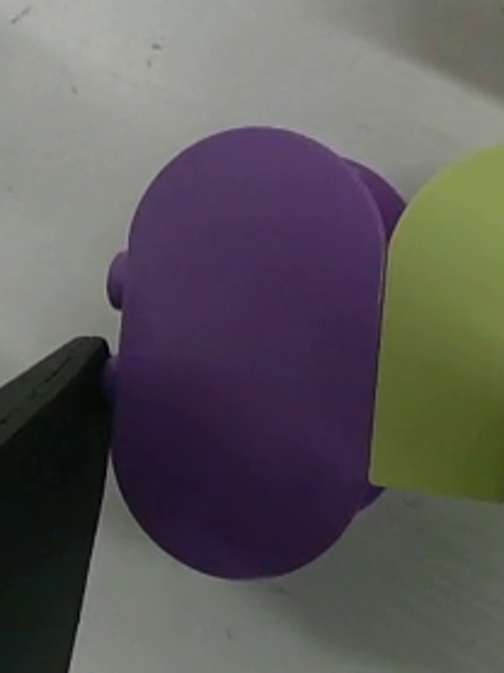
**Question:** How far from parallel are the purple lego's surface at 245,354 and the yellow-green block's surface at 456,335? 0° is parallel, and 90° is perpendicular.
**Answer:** 2 degrees

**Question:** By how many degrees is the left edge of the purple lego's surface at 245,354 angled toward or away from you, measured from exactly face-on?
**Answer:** Away from me by 18 degrees

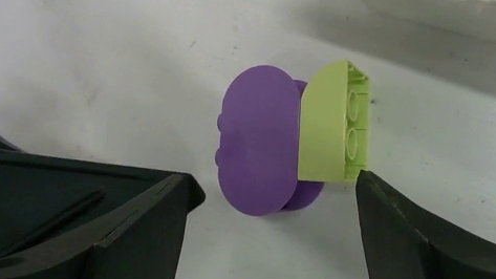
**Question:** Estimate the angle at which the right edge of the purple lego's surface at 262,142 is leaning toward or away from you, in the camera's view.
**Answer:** Toward me by 30 degrees

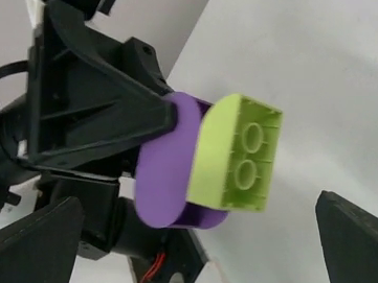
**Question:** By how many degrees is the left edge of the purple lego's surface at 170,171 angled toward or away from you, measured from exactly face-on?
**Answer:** Away from me by 50 degrees

